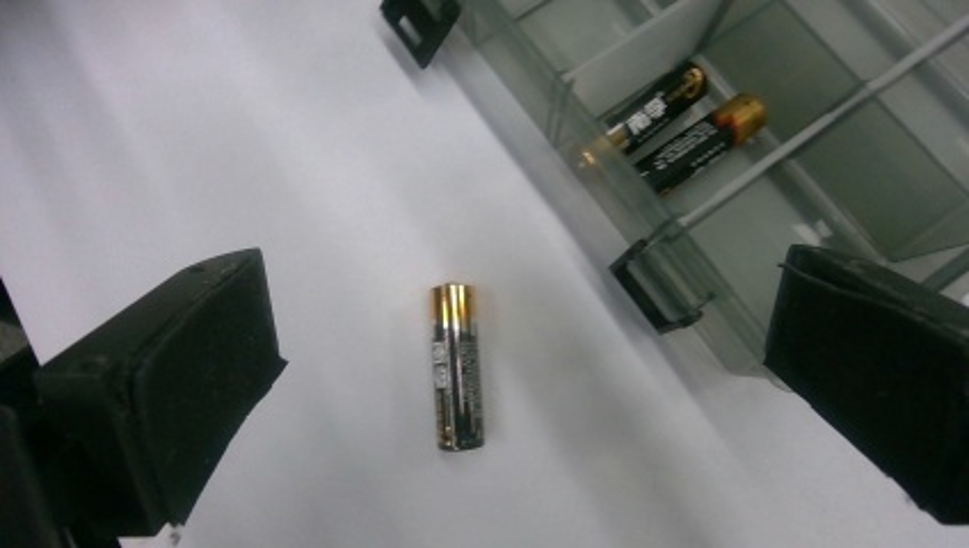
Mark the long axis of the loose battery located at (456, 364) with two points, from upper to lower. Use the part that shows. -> (452, 283) and (460, 450)
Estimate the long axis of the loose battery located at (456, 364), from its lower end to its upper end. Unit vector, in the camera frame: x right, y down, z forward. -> x=-0.06, y=-0.99, z=0.16
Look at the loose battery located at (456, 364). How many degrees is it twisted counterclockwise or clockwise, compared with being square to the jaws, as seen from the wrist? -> CCW by 4 degrees
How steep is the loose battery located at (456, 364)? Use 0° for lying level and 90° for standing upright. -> 1 degree
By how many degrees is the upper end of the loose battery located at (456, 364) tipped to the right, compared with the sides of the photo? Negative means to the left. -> -3
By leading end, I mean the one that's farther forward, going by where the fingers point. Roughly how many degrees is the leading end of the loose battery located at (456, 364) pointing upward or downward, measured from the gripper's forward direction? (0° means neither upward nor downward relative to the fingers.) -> Up by 63 degrees
